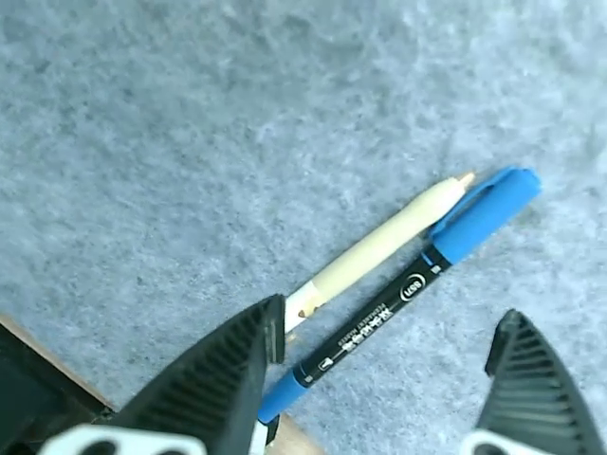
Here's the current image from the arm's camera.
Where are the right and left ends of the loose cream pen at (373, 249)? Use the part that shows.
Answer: (473, 172) and (278, 323)
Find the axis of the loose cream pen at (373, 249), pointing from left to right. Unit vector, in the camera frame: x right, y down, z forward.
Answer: (0.75, -0.62, -0.21)
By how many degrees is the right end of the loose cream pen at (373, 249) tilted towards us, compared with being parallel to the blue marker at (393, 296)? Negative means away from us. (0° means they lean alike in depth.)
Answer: -3
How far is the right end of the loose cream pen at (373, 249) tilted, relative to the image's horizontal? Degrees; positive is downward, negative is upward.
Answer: -38
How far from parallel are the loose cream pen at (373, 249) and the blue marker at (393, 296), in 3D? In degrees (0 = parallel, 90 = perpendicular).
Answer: 6°
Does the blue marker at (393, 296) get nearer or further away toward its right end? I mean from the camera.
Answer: nearer
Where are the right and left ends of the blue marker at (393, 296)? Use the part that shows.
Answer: (531, 171) and (258, 419)
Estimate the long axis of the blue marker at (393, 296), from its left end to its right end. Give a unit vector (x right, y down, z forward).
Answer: (0.67, -0.70, -0.25)
